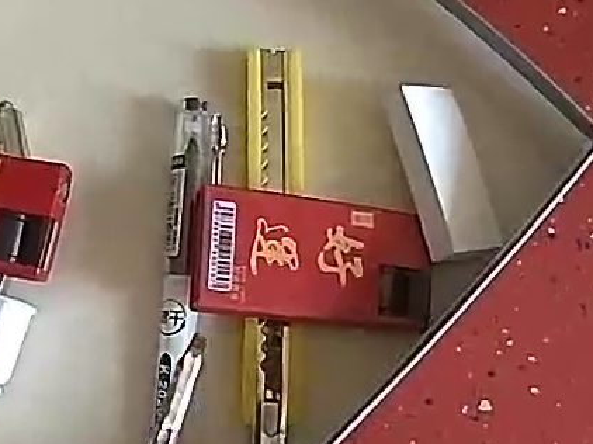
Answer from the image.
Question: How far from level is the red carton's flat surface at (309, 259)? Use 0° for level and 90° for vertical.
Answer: 17 degrees

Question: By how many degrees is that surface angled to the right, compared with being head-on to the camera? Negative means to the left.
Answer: 20

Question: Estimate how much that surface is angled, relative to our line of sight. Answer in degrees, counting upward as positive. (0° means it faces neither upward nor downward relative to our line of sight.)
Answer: 9

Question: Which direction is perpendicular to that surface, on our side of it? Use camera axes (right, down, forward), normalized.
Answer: x=0.32, y=-0.20, z=-0.93

